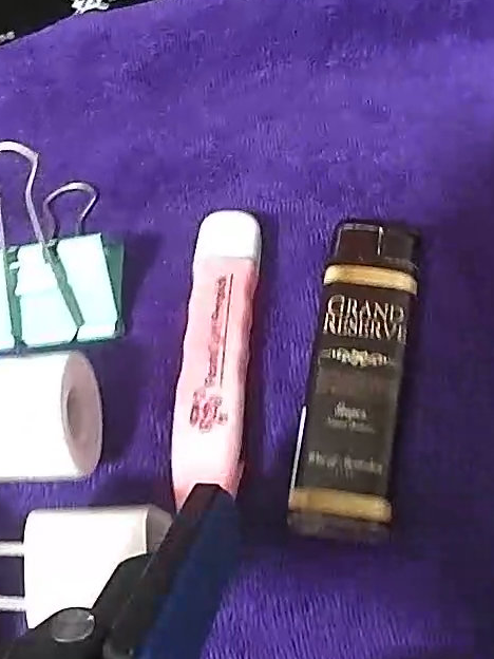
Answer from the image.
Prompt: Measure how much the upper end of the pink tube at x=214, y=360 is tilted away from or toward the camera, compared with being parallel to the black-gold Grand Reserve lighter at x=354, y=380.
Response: away by 2 deg

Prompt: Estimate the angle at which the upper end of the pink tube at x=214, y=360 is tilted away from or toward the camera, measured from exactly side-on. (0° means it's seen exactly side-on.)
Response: away by 22 deg

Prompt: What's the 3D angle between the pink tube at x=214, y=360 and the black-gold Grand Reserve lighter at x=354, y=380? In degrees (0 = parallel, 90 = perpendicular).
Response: 5 deg

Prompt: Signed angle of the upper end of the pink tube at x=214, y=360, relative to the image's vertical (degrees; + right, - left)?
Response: 7

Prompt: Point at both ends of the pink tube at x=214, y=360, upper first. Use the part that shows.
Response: x=237, y=210 and x=197, y=511

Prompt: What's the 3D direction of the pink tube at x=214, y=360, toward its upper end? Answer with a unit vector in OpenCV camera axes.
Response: (0.11, -0.91, 0.41)

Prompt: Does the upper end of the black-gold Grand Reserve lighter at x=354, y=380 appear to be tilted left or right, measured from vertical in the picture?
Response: right

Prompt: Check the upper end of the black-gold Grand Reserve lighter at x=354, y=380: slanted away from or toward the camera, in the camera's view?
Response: away

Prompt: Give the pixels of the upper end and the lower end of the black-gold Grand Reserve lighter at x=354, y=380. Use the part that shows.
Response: x=377, y=221 and x=332, y=540

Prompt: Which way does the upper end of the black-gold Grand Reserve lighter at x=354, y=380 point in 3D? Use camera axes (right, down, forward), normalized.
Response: (0.20, -0.90, 0.38)

